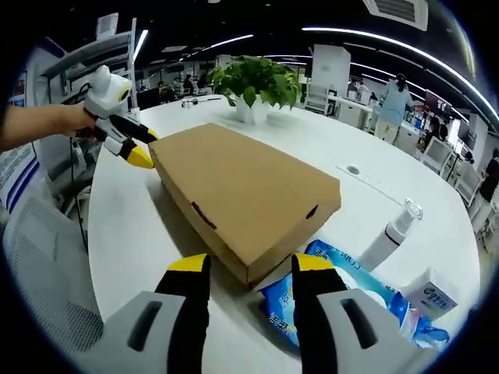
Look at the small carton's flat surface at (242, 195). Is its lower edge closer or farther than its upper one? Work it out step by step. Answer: Normal (right, down, forward): (0.00, -0.78, -0.63)
Result: Closer
